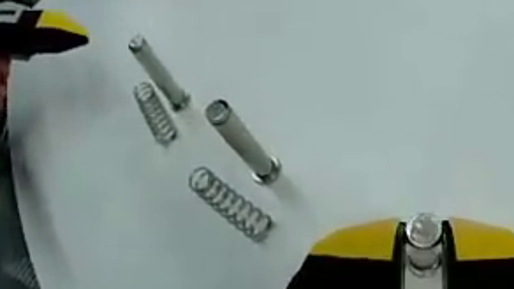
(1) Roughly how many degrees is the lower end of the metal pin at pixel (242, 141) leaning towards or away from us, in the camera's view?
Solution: 51 degrees away
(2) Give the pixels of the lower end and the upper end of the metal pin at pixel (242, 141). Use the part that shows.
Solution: (275, 179) and (211, 103)
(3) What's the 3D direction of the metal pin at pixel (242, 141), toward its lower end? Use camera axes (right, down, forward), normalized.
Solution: (0.39, 0.48, 0.79)
